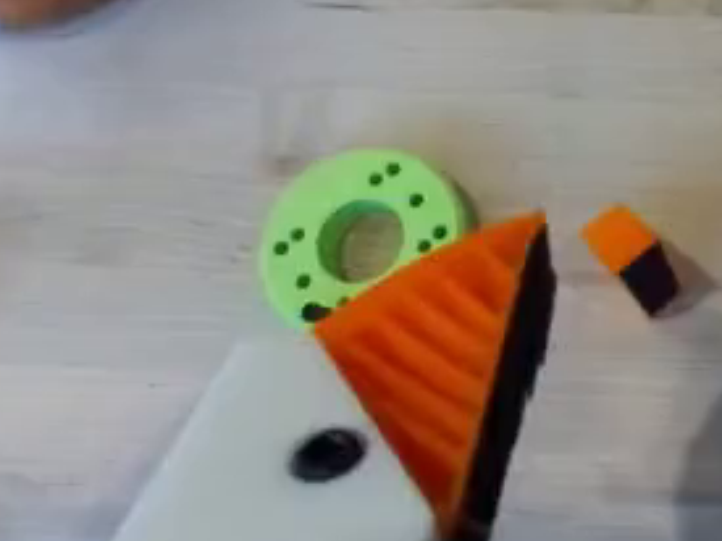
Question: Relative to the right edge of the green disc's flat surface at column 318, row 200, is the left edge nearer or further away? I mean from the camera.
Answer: further away

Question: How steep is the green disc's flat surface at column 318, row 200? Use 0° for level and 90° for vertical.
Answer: 1°

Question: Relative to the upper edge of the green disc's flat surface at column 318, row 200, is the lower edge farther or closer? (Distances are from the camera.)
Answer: closer

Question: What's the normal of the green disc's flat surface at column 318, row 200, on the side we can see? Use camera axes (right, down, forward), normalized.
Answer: x=-0.40, y=-0.25, z=-0.88

